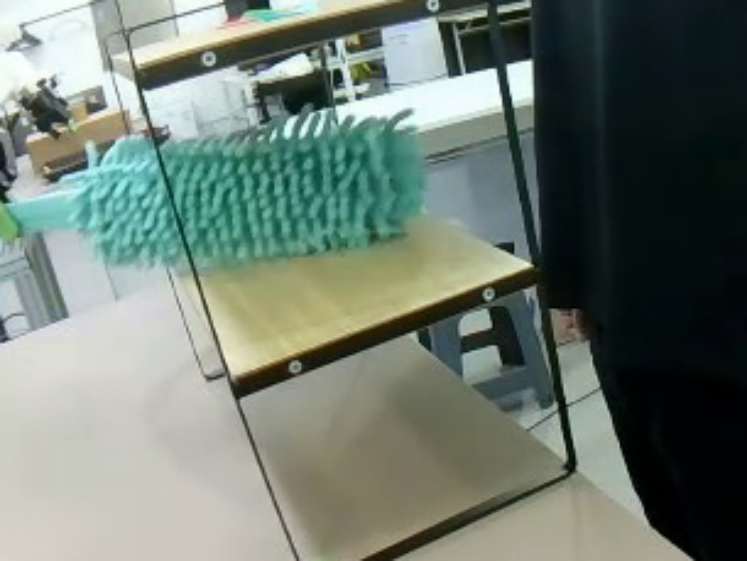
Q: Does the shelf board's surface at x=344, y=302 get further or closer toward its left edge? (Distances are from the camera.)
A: further
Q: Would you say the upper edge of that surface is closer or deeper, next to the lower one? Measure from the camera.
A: deeper
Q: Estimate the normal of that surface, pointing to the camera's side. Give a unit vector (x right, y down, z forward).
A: [-0.24, -0.91, -0.34]
